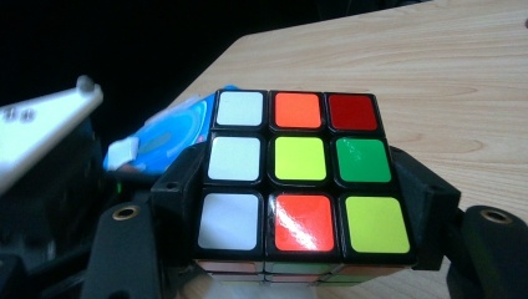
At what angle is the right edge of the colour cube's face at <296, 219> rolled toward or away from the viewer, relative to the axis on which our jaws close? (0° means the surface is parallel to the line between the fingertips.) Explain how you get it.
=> Normal (right, down, forward): (-0.03, -0.53, -0.85)
Line between the fingertips: (1.00, 0.01, 0.01)
Result: toward by 2°
